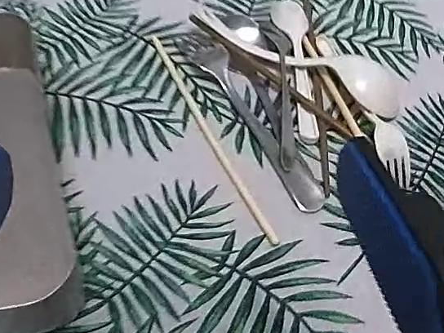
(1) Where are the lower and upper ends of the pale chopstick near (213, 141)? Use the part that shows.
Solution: (274, 245) and (152, 36)
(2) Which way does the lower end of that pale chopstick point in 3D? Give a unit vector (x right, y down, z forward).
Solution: [0.45, 0.78, -0.43]
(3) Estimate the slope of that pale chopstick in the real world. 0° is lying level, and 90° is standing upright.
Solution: 1 degree
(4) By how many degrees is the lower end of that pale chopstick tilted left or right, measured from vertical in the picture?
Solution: 30 degrees right
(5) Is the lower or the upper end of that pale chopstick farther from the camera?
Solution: the upper end
